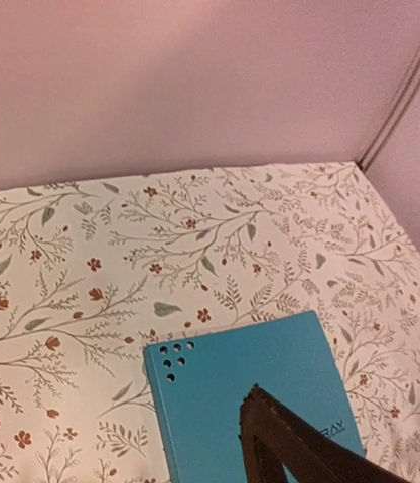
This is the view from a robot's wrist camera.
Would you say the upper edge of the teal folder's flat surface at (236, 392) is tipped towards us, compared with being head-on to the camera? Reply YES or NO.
NO
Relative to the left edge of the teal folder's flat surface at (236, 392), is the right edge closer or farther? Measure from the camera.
farther
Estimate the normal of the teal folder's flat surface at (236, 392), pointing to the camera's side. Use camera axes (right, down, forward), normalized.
(0.39, -0.54, -0.75)
